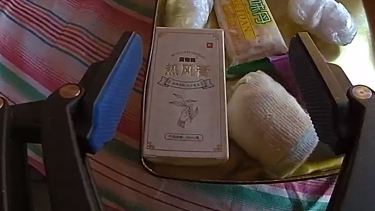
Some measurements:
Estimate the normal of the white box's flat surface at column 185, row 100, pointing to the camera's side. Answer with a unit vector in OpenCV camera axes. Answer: x=-0.01, y=-0.30, z=-0.95
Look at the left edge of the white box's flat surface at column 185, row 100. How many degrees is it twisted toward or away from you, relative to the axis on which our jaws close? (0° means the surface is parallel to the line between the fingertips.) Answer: toward by 3 degrees
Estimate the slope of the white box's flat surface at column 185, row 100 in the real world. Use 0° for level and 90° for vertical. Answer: 3 degrees
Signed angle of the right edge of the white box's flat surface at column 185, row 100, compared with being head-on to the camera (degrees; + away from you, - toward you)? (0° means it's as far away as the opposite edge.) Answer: -1
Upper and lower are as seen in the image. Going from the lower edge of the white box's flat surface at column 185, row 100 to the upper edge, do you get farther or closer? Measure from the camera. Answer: farther
